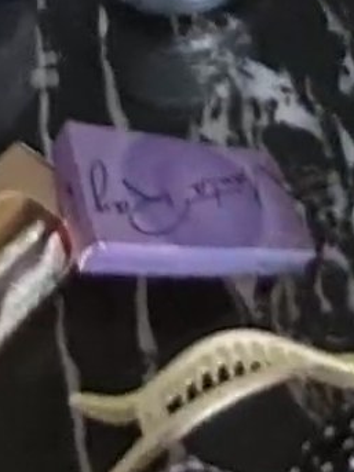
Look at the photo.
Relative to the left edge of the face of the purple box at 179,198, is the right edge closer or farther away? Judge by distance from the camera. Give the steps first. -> Normal (right, down, forward): (0.50, -0.54, -0.68)
Result: Farther away
